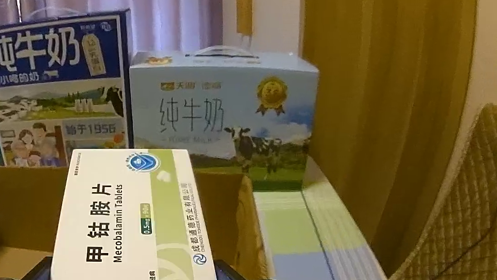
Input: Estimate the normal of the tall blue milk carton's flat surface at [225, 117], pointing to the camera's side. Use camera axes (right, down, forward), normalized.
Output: x=0.18, y=0.40, z=-0.90
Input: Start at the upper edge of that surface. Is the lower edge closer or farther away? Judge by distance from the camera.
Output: farther away
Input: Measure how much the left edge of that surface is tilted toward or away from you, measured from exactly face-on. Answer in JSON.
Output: {"direction": "toward", "degrees": 8}
